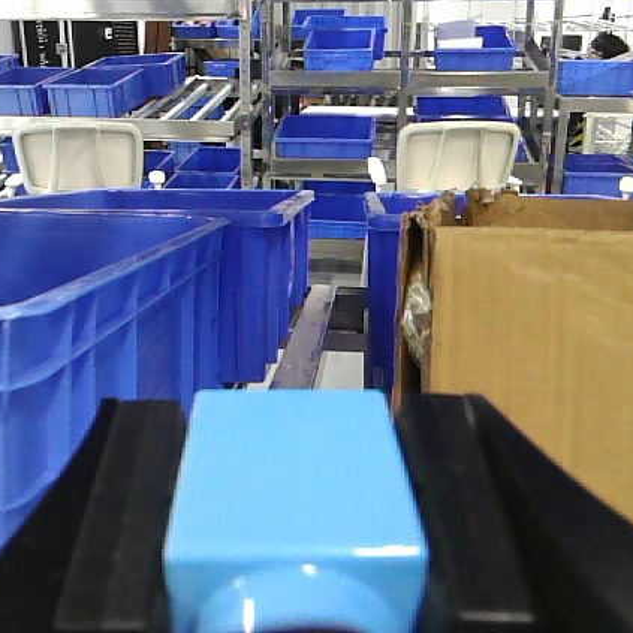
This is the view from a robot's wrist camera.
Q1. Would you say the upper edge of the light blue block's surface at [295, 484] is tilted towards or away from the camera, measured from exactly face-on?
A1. Away.

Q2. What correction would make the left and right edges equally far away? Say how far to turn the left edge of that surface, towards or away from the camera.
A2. Turn it away from the camera by 4 deg.

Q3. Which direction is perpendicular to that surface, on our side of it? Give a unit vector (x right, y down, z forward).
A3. (0.05, -0.92, -0.40)

